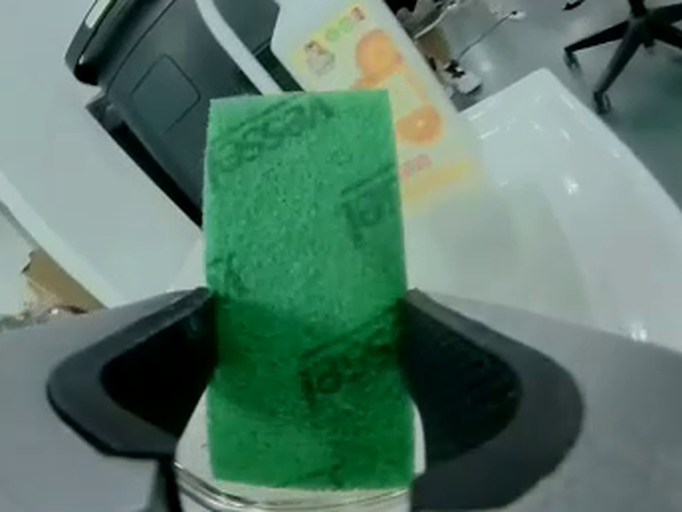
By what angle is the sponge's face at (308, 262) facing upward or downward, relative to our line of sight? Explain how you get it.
Normal (right, down, forward): x=0.06, y=0.18, z=-0.98
Result: down by 12 degrees
